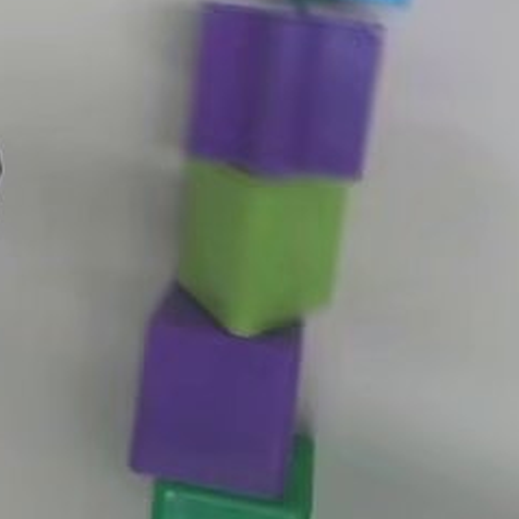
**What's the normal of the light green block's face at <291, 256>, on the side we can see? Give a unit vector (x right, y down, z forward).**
(0.61, 0.37, -0.70)

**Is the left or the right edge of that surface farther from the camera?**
the right edge

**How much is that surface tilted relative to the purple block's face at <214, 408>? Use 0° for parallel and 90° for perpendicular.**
42 deg

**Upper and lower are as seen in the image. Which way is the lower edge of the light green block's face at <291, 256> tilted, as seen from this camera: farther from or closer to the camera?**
farther from the camera

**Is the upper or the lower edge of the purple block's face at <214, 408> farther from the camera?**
the lower edge

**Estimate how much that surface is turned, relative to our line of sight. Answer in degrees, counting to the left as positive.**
6

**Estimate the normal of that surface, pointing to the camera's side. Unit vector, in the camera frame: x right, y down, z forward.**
(-0.05, 0.24, -0.97)

